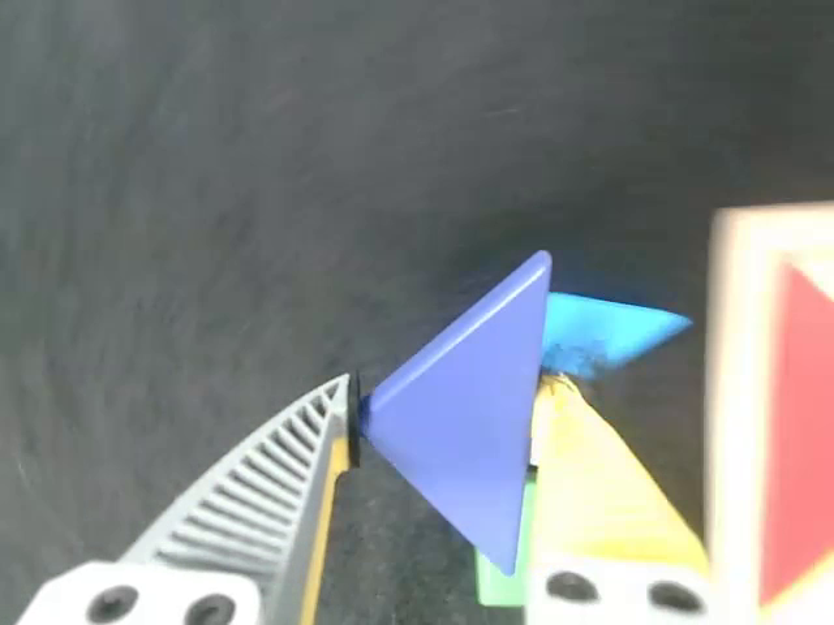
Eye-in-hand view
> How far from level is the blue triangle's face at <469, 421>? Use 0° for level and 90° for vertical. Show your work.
Normal (right, down, forward): (0.00, 0.37, -0.93)
Up: (-0.08, 0.15, -0.99)
Result: 14 degrees
